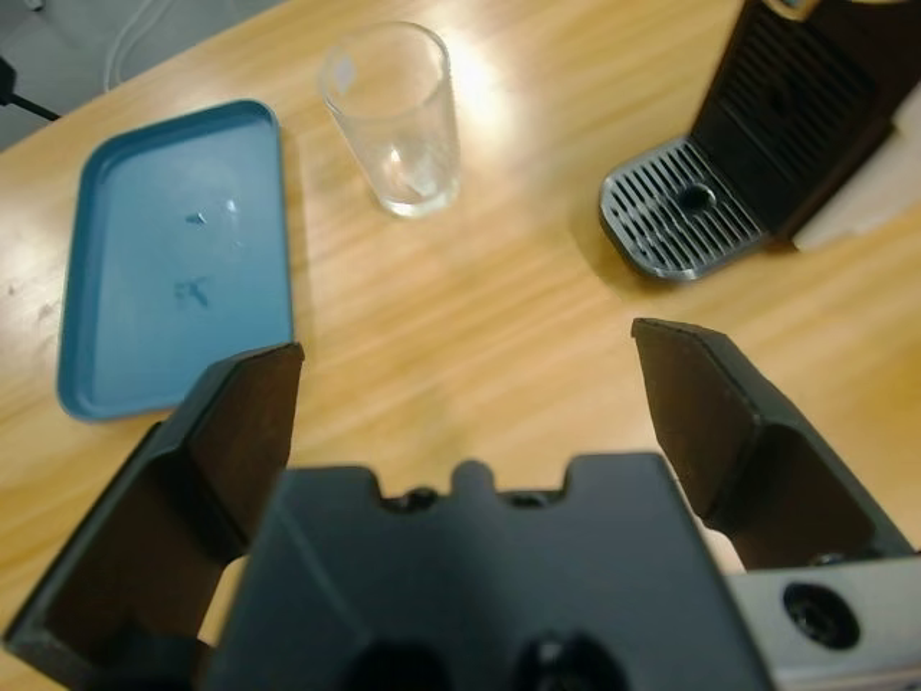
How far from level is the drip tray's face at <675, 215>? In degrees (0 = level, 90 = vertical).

1 degree.

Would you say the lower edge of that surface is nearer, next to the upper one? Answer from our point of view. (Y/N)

Y

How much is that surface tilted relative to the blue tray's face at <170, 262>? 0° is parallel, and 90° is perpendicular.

0 degrees.

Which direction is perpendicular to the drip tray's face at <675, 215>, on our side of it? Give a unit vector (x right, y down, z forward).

[-0.15, -0.32, -0.94]

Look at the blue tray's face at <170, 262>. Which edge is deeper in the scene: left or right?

The left edge.

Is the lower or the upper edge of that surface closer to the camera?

The lower edge.

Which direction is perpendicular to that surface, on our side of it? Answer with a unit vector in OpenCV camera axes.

[-0.14, -0.32, -0.94]

